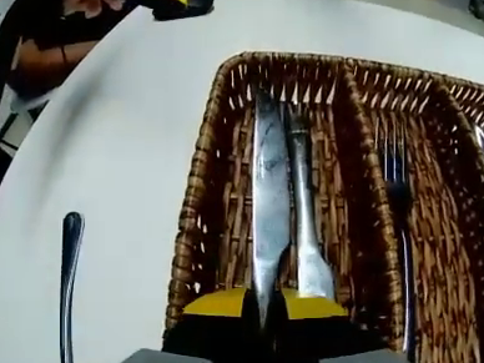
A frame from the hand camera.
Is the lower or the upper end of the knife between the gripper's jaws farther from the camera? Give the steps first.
Ends: upper (271, 89); lower (265, 328)
Axis, lower to upper (right, down, forward): x=0.07, y=-0.88, z=0.47
Result: The upper end
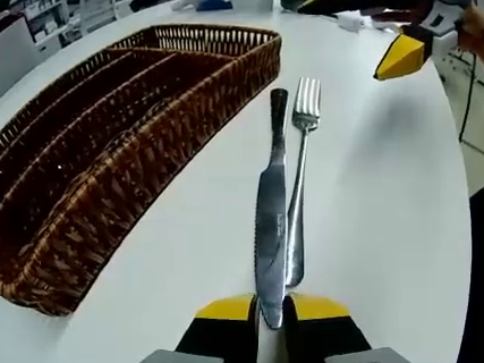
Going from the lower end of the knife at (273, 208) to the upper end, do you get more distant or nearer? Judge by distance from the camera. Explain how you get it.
Ends: upper (279, 88); lower (265, 328)
Axis, lower to upper (right, down, forward): x=0.13, y=-0.77, z=0.63
Result: More distant
